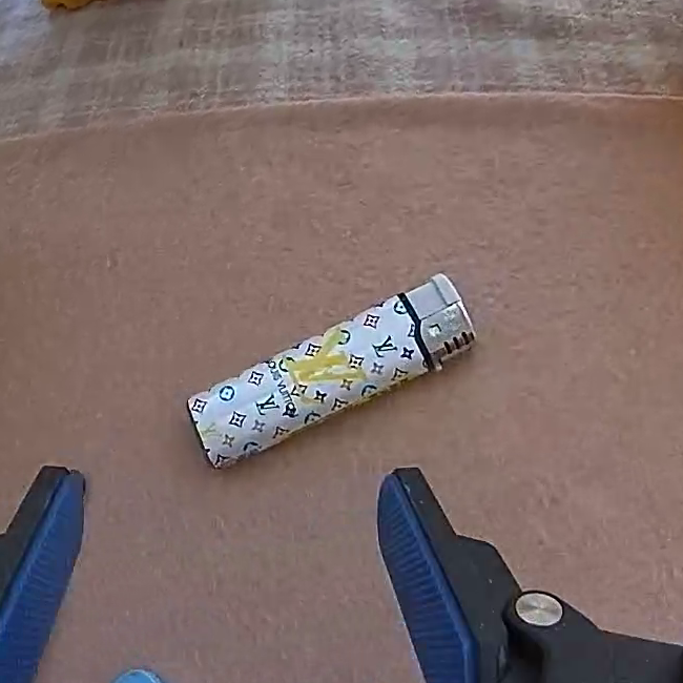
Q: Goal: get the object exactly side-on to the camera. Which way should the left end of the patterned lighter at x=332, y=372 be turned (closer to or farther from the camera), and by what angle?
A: 0°
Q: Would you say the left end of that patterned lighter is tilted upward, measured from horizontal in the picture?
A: No
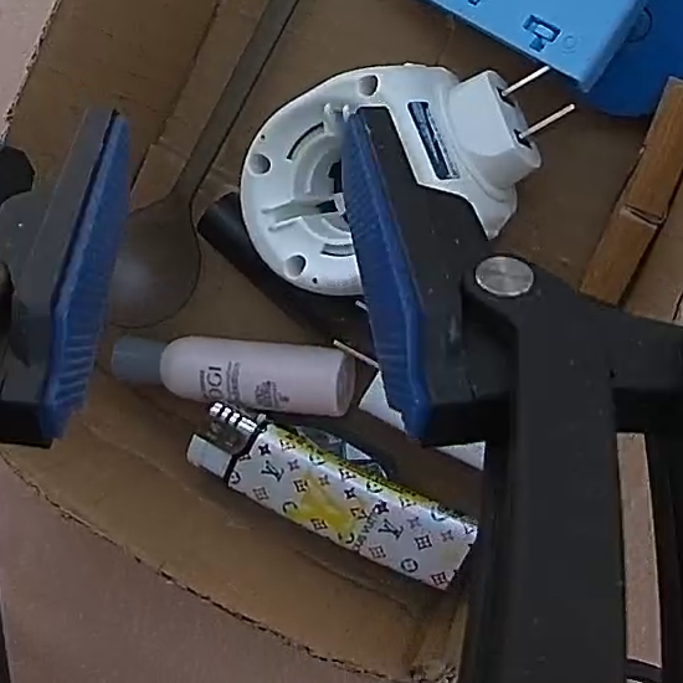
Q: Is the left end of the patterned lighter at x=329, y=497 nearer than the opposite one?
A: No
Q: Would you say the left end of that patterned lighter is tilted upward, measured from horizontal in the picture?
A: Yes
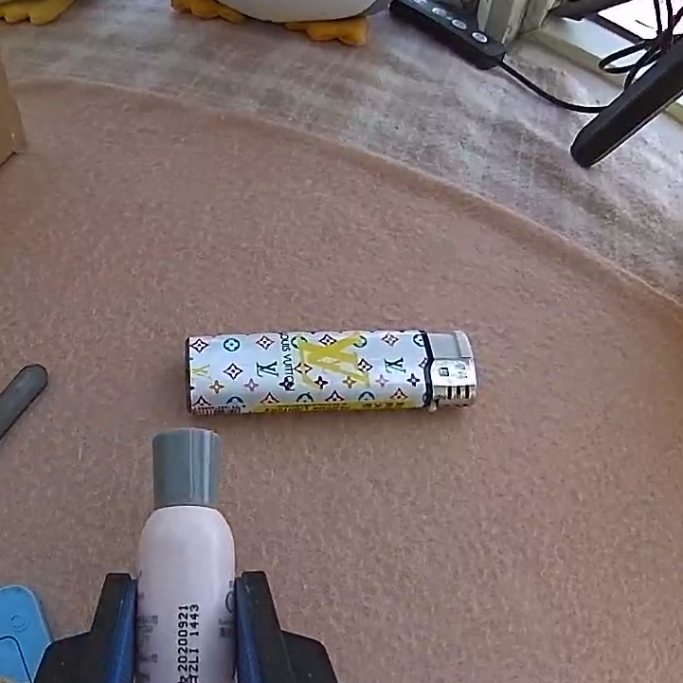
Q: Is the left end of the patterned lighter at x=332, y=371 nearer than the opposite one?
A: Yes
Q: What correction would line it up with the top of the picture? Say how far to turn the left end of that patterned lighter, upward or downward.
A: Turn it 2° up
